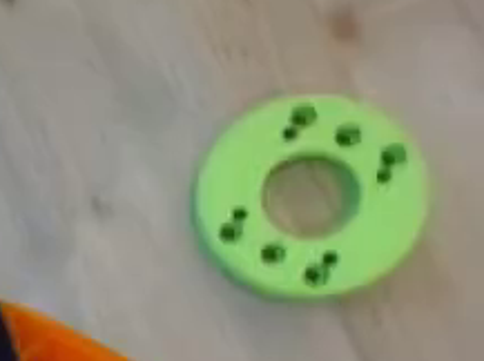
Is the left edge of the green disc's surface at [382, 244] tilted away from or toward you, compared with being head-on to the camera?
Toward.
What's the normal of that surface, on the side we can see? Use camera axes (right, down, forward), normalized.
[0.16, -0.20, -0.97]
